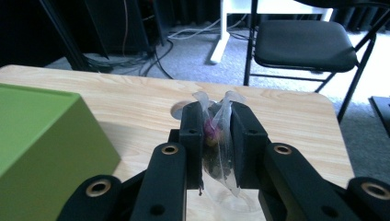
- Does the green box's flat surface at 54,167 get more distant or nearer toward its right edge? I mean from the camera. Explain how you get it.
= Normal (right, down, forward): x=0.96, y=0.13, z=-0.24
Result: More distant
